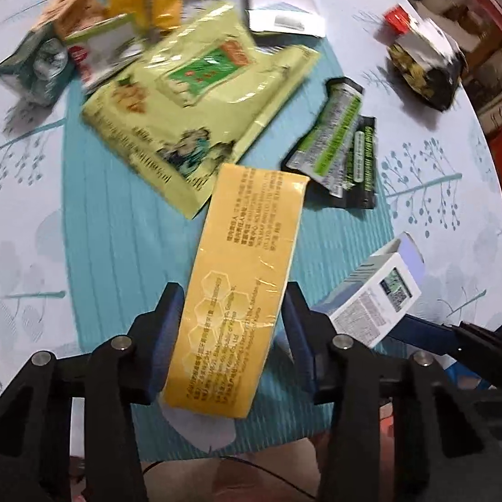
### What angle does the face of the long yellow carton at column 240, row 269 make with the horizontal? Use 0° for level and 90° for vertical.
8°

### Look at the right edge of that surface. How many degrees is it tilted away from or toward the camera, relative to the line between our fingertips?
Toward the camera by 3°

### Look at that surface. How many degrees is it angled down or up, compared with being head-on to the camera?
Up by 3°

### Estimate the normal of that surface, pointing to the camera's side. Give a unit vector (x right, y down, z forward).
(0.02, -0.11, -0.99)

